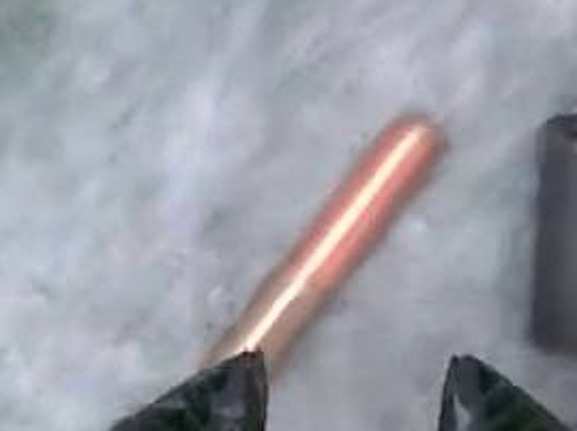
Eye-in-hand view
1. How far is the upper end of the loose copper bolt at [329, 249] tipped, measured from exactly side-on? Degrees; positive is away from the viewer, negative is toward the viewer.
-13
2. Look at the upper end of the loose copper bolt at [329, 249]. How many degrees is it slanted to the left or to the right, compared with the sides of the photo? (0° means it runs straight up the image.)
To the right by 39°.
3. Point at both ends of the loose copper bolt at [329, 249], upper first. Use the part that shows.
[433, 120] and [224, 381]
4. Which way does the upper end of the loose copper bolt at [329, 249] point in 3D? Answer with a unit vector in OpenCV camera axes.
[0.60, -0.77, -0.21]
